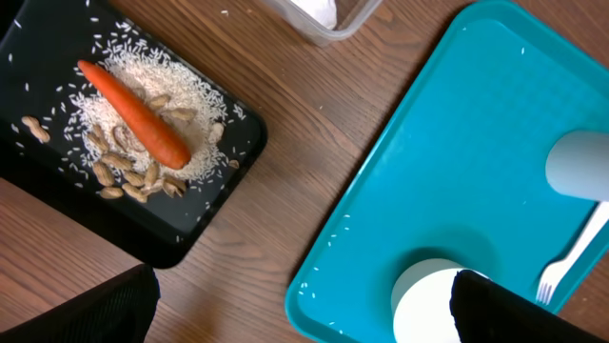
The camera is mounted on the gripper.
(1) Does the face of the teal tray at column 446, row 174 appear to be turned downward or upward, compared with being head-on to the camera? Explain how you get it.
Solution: Normal (right, down, forward): [0.05, 0.19, -0.98]
Result: Down.
